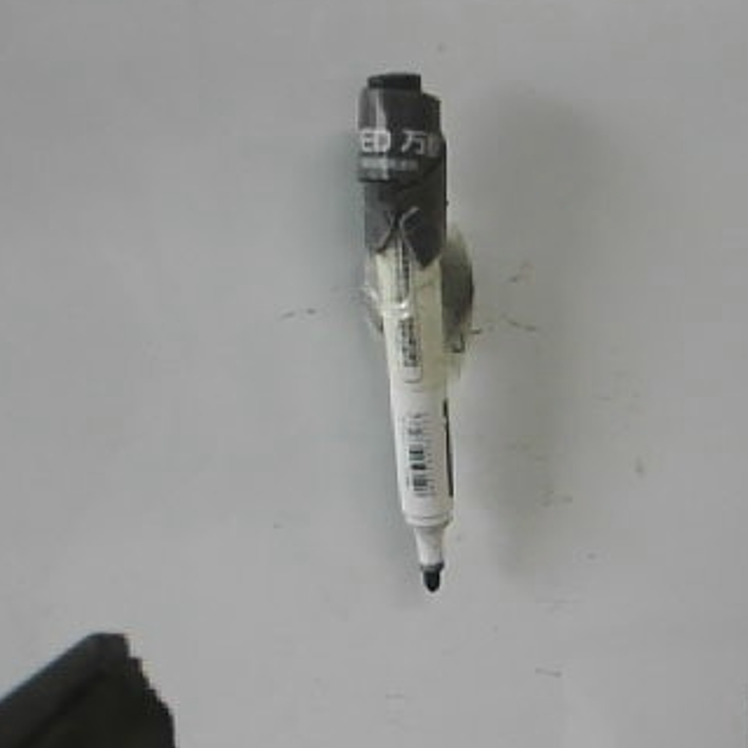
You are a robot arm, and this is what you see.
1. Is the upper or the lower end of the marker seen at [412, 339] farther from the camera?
the lower end
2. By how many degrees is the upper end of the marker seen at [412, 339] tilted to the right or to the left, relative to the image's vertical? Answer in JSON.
{"direction": "left", "degrees": 4}
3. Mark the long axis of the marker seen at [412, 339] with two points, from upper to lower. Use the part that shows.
[393, 73] and [431, 590]
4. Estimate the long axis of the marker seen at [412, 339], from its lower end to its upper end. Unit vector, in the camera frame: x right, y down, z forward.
[-0.08, -0.94, -0.34]
